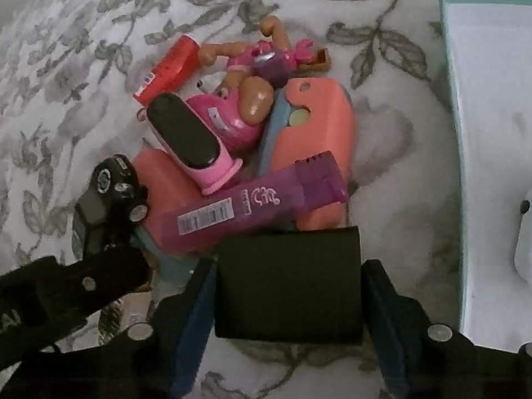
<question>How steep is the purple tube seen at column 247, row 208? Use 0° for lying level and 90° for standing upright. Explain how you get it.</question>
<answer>Ends: right column 342, row 173; left column 153, row 241
Axis, left to right (right, down, forward): (0.89, -0.32, -0.31)
Up: (-0.38, -0.29, -0.88)
Result: 1°.</answer>
